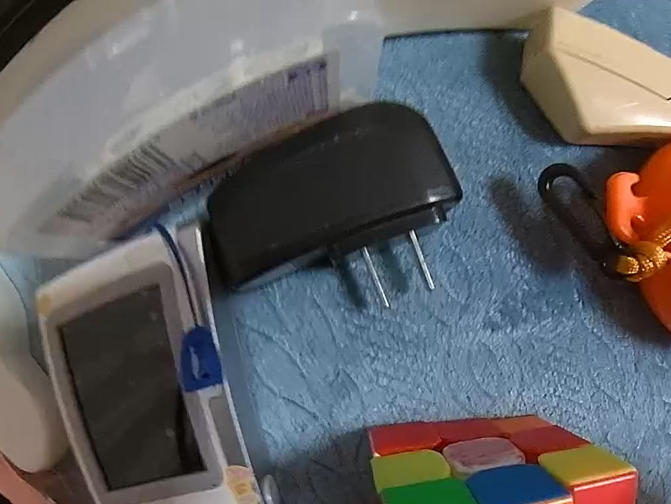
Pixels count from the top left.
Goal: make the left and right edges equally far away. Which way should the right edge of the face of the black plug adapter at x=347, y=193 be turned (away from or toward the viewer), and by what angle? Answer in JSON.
{"turn": "away", "degrees": 2}

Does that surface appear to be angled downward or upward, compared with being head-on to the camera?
up

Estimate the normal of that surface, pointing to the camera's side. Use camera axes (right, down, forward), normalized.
(-0.06, -0.11, -0.99)

